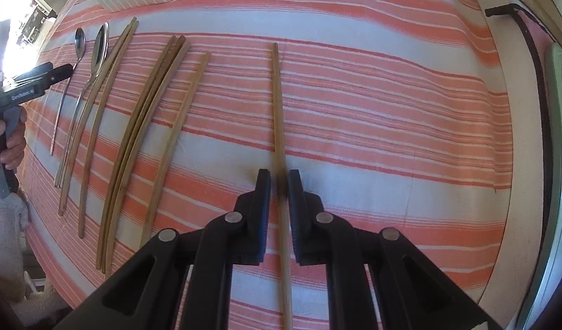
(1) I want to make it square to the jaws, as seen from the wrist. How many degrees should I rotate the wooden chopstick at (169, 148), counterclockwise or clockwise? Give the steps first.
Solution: Ends: upper (209, 53); lower (144, 247)
Axis, lower to upper (right, down, forward): (0.29, -0.95, 0.04)
Fingers: (-0.02, -0.46, 0.89)
Result: turn it counterclockwise by 20 degrees
